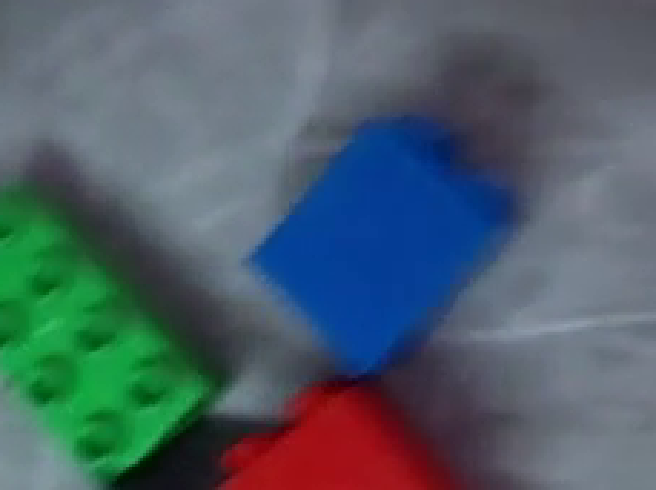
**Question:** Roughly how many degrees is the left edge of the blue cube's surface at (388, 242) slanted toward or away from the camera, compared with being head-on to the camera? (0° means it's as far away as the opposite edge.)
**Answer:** Away from the camera by 11°

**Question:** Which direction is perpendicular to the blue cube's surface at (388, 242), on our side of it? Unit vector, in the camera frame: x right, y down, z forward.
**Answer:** x=-0.24, y=-0.06, z=-0.97

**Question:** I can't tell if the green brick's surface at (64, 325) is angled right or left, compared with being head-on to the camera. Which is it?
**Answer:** Left

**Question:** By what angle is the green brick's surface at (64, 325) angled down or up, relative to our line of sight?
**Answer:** 0°

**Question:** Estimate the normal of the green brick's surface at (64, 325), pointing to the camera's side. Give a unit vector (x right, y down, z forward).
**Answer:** x=-0.23, y=-0.05, z=-0.97

